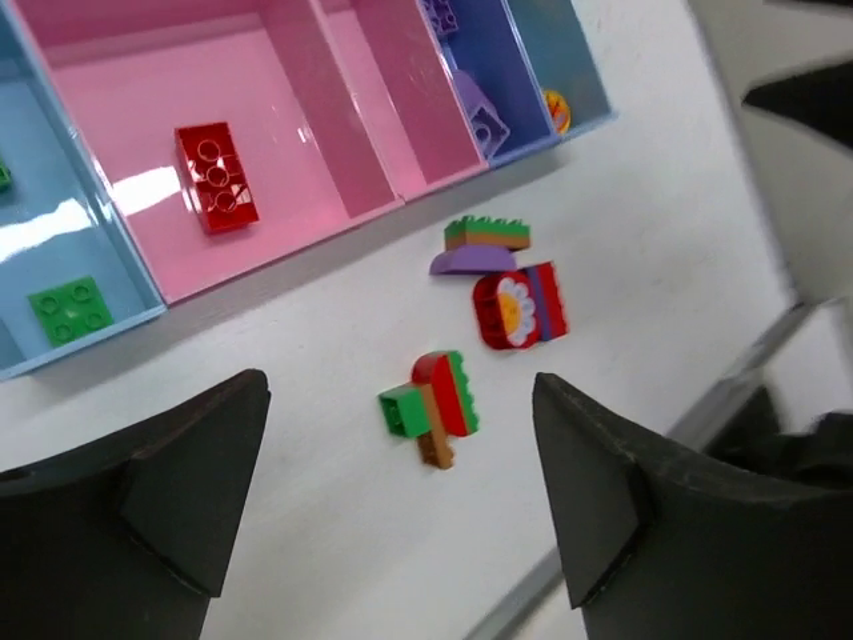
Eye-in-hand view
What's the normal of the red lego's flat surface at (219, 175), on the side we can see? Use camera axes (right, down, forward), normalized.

x=0.44, y=-0.03, z=-0.90

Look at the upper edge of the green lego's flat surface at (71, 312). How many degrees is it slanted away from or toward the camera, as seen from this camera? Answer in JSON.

{"direction": "away", "degrees": 3}

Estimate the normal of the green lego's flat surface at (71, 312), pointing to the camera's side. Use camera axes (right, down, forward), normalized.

x=0.57, y=-0.04, z=-0.82

